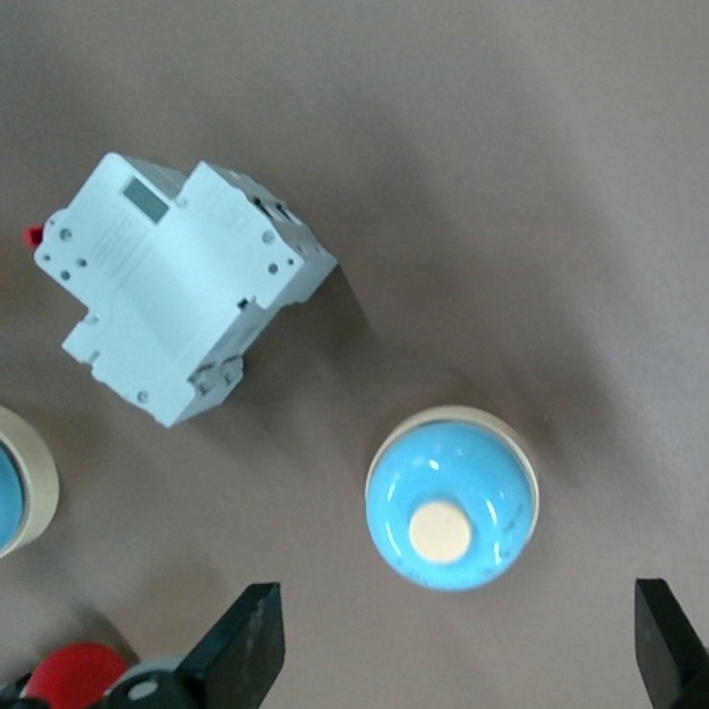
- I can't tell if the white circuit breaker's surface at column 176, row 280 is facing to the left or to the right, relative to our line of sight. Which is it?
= to the left
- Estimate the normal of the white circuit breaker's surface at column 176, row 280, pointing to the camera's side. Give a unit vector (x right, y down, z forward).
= [-0.27, 0.14, -0.95]
